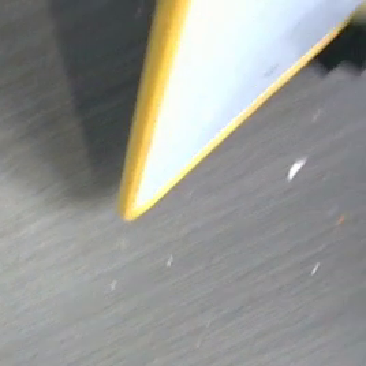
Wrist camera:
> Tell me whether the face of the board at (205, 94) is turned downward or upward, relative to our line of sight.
Downward.
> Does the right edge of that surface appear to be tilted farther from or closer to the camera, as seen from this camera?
Farther from the camera.
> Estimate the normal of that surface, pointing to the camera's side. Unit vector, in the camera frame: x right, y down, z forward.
[0.78, 0.61, -0.17]
